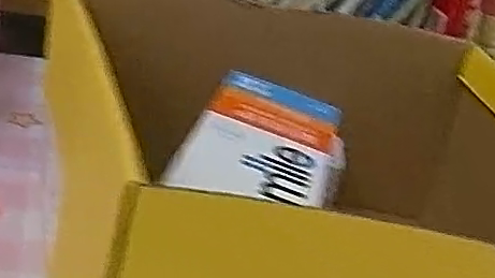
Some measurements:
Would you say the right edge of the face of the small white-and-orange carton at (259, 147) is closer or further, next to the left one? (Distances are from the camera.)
further
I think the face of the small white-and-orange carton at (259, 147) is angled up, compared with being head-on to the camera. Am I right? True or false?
true
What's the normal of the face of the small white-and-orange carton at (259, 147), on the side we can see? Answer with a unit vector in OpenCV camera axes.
x=0.26, y=-0.87, z=-0.41
